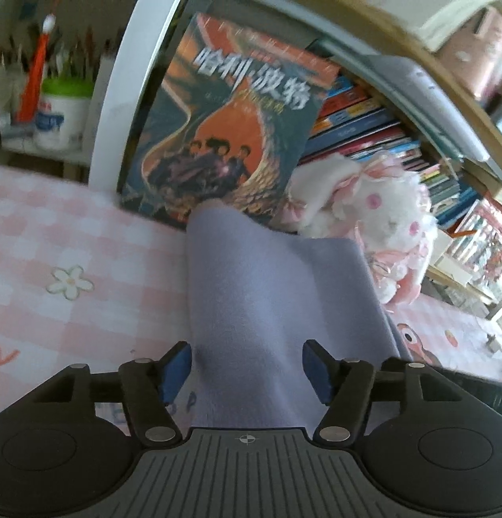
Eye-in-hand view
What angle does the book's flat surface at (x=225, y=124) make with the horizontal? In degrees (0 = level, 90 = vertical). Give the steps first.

Normal (right, down, forward): x=-0.01, y=0.33, z=-0.94
Up: x=0.40, y=-0.74, z=-0.54
Result: 75 degrees

